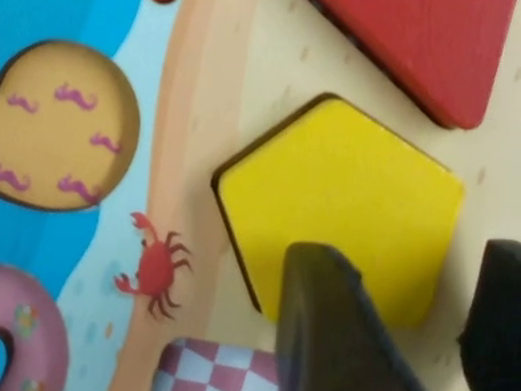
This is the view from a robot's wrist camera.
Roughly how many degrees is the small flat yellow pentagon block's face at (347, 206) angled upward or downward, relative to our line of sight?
Downward by 8°.

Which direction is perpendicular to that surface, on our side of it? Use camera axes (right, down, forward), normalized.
[0.05, 0.12, -0.99]

